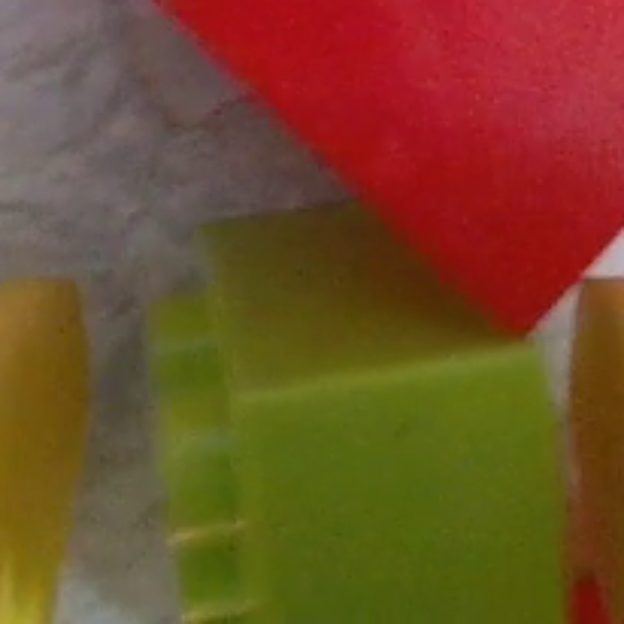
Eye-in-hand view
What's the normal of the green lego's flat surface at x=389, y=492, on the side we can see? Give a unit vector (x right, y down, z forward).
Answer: (0.15, 0.39, -0.91)
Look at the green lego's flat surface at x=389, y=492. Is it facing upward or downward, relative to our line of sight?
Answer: Down.
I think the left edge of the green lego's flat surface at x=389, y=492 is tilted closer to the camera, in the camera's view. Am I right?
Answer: Yes.
